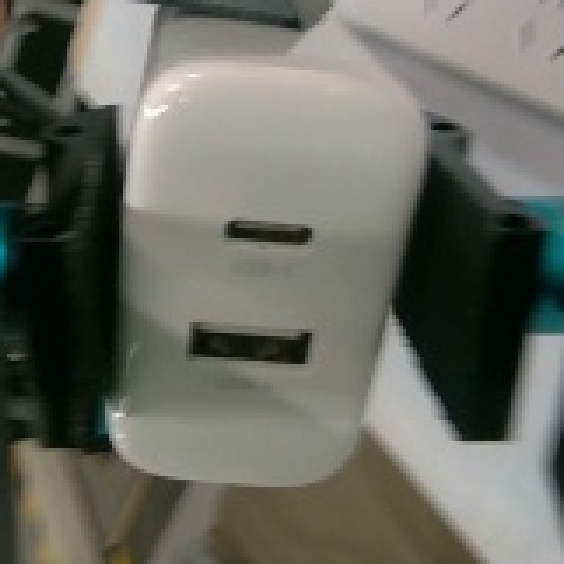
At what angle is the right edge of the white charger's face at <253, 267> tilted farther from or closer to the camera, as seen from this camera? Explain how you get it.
Normal (right, down, forward): (0.12, 0.46, -0.88)
Result: Farther from the camera by 5 deg
